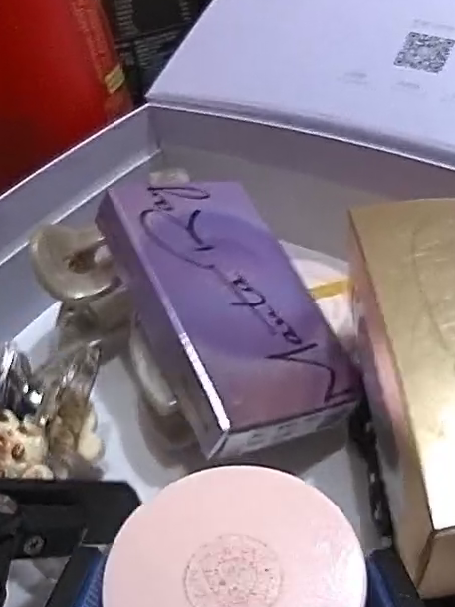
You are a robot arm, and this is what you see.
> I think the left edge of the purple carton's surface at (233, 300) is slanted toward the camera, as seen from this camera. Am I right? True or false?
True.
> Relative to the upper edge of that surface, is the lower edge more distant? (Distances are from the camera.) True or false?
False.
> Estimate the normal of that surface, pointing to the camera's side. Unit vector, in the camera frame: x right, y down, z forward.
(0.35, -0.62, -0.70)
